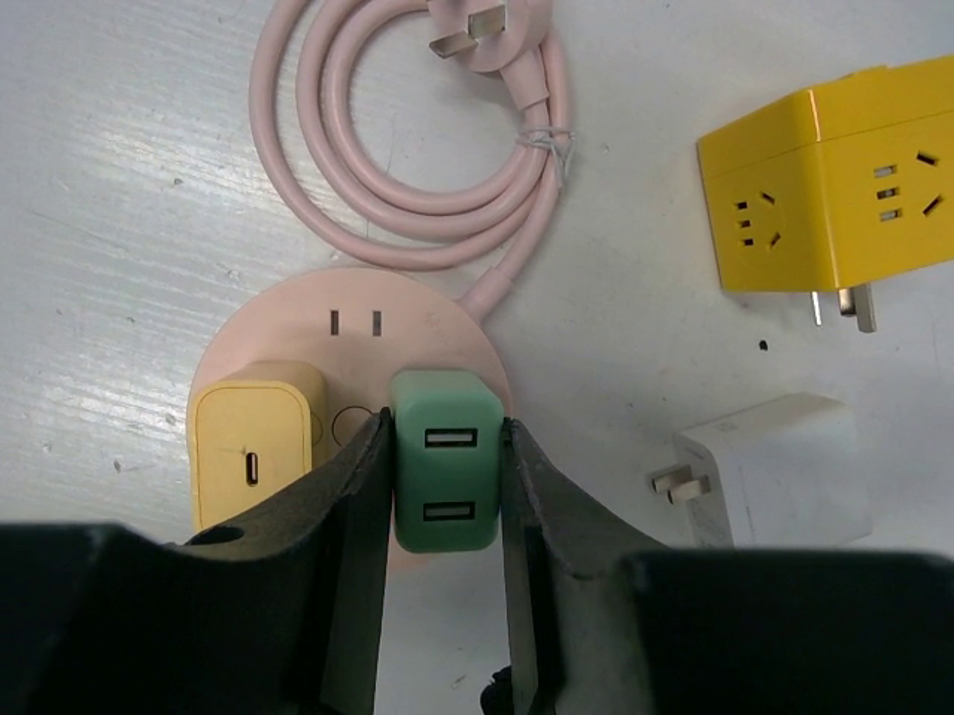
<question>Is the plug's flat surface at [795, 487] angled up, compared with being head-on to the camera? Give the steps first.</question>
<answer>Normal (right, down, forward): (0.17, 0.09, -0.98)
Result: no</answer>
